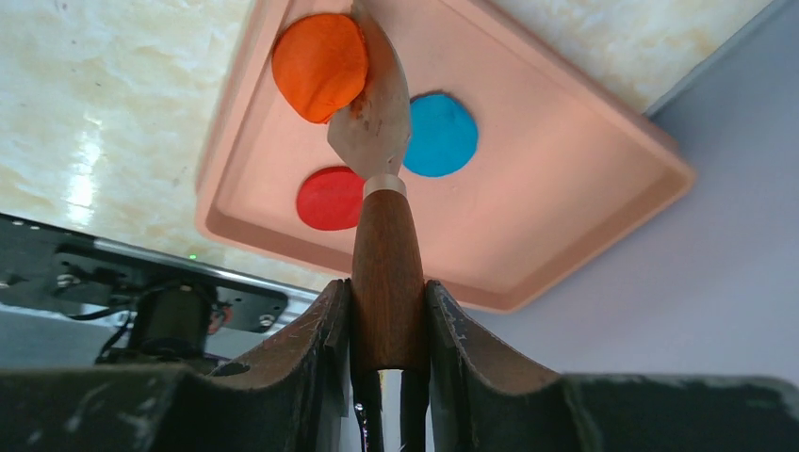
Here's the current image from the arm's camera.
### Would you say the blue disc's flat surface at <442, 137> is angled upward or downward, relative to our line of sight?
Down

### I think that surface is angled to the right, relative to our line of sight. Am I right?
Yes

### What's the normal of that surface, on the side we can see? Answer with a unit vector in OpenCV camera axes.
[0.15, 0.71, -0.68]

